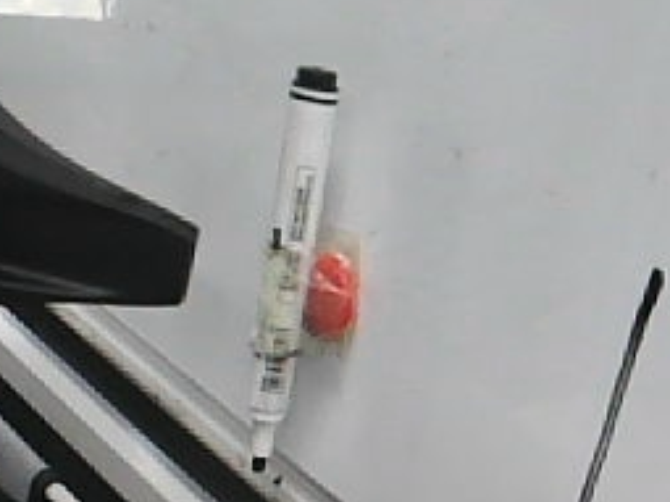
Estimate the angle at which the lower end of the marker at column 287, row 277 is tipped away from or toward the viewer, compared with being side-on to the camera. away by 17 degrees
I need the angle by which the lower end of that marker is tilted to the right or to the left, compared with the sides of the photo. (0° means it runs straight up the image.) left by 9 degrees
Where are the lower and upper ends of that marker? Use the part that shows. column 257, row 472 and column 319, row 68
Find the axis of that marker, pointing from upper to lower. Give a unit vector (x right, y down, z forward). x=-0.17, y=0.95, z=0.27
